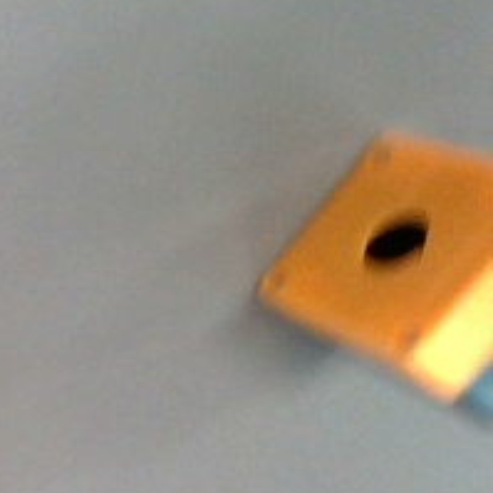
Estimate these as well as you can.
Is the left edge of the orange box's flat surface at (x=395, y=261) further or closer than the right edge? further
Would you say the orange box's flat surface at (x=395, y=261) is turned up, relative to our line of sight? yep
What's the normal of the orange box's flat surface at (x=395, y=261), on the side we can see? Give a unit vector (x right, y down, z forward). (-0.54, -0.47, -0.70)
